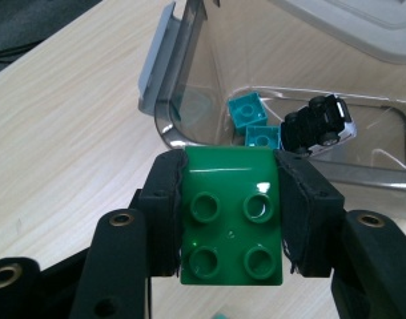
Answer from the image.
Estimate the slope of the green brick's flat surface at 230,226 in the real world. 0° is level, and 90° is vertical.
16 degrees

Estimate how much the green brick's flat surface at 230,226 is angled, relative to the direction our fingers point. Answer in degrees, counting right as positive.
0

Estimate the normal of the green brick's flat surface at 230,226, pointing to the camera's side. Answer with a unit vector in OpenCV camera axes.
(-0.01, -0.15, -0.99)

